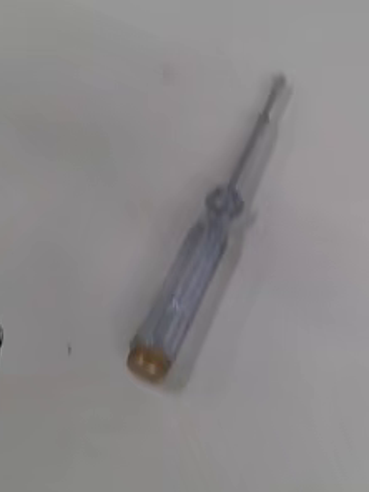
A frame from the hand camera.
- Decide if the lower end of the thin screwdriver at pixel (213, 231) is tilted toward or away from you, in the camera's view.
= Toward.
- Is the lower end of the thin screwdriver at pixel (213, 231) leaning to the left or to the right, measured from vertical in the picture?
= Left.
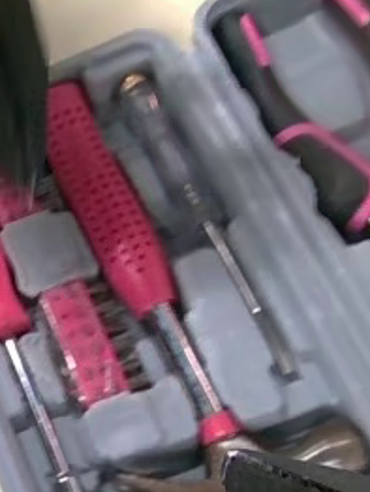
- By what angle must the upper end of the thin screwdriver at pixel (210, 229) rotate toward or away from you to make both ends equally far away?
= Turn it toward me by 29°.
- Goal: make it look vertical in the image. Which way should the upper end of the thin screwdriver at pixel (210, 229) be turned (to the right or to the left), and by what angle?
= Turn it right by 30°.
